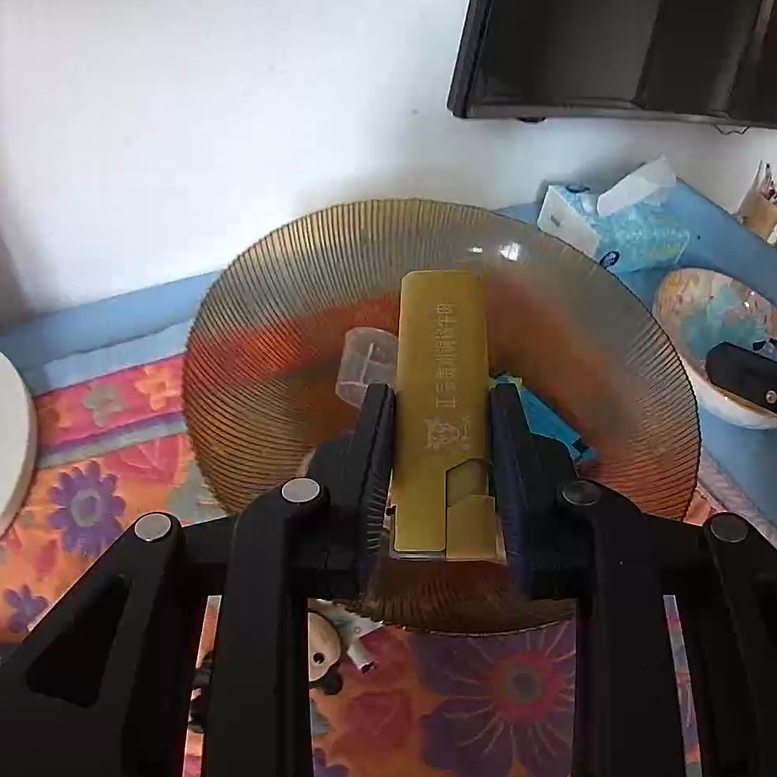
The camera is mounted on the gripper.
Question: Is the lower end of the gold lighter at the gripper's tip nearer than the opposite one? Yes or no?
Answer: Yes

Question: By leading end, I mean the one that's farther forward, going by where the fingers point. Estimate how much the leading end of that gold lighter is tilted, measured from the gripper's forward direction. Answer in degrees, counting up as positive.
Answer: 38

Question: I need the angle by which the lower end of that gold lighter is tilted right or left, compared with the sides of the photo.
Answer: 1 degree left

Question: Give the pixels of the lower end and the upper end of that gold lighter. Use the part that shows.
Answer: [441, 563] and [445, 269]

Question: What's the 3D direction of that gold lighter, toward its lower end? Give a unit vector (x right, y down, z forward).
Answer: x=-0.07, y=0.92, z=-0.39

